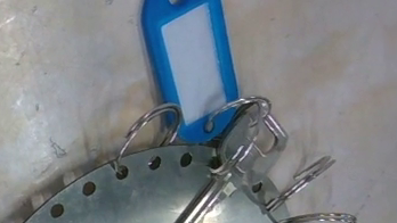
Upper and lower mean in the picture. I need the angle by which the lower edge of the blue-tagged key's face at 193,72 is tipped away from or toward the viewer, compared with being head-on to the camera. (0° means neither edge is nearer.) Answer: 7° away
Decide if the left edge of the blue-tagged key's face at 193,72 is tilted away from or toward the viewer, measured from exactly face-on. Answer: toward
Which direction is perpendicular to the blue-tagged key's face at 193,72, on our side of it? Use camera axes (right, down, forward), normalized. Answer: (0.66, 0.16, -0.73)
